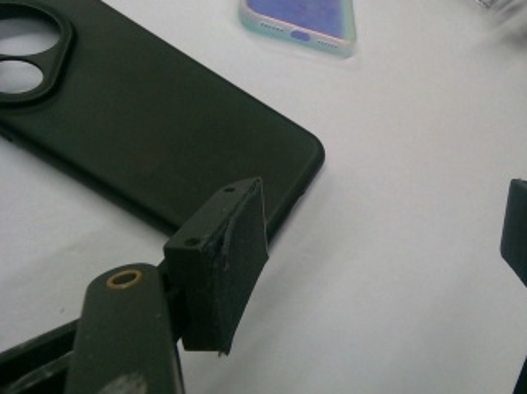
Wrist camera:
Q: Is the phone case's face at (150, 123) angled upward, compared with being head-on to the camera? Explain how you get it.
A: Normal (right, down, forward): x=0.17, y=-0.46, z=-0.87
Result: yes
